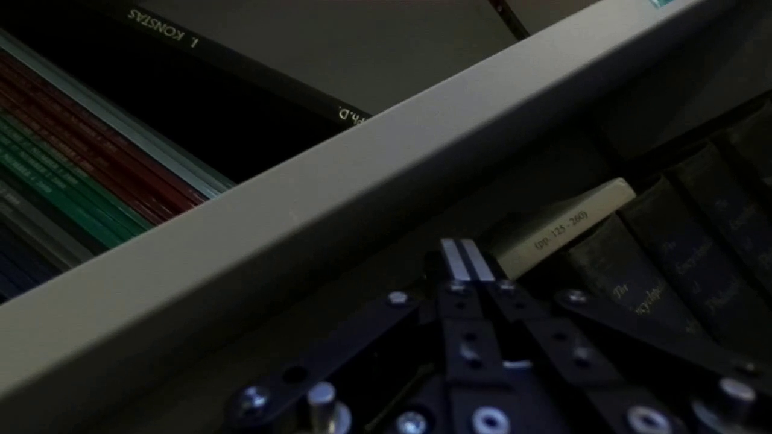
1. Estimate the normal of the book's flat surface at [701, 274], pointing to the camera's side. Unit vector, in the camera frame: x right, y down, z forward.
x=0.21, y=-0.25, z=-0.95
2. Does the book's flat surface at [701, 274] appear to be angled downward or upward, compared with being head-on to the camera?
Upward
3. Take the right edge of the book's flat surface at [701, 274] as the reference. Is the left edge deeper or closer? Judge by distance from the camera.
Closer
